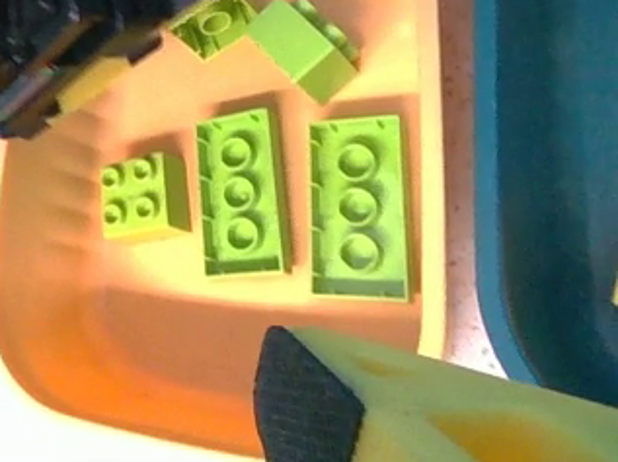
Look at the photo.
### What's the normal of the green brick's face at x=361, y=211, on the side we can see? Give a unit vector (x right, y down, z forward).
[-0.33, -0.11, -0.94]

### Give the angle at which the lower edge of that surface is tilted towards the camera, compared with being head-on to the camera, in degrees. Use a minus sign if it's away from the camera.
8

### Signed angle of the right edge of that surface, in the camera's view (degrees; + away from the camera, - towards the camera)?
-16

